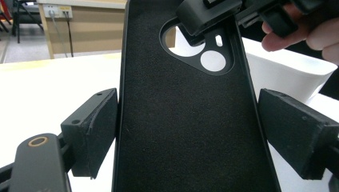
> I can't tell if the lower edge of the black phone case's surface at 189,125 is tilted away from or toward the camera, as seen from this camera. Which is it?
Toward
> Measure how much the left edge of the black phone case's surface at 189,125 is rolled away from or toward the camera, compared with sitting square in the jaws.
Toward by 1°
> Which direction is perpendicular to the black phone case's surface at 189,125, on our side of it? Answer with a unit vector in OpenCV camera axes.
x=0.01, y=-0.44, z=-0.90
